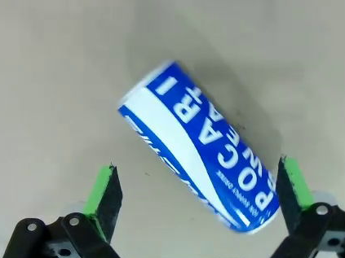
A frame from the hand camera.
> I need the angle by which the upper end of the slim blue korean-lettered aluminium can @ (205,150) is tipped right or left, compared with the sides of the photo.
Left by 39 degrees.
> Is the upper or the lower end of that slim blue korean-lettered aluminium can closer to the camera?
Upper.
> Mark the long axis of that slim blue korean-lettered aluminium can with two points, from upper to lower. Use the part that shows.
(146,76) and (266,224)
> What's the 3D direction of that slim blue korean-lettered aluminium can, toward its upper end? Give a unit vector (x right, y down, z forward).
[-0.61, -0.77, -0.18]
